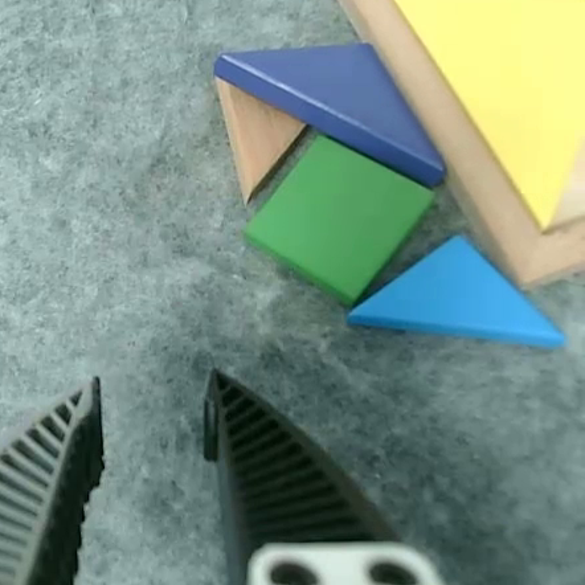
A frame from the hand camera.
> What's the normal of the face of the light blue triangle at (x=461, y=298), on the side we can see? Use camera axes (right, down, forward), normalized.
x=0.06, y=-0.26, z=-0.96
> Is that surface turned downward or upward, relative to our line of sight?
Upward
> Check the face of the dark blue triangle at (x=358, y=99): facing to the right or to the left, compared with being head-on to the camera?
To the right
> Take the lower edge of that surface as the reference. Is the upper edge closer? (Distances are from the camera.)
No
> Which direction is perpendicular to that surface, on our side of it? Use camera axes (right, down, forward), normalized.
x=0.25, y=-0.35, z=-0.90
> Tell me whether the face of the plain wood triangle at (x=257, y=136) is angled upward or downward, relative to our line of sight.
Upward
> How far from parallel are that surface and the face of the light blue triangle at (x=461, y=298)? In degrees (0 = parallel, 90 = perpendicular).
1°
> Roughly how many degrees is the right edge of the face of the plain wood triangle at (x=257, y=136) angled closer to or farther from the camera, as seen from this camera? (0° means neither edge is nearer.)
Farther from the camera by 1°
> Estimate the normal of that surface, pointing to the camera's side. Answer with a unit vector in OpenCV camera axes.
x=0.09, y=-0.26, z=-0.96
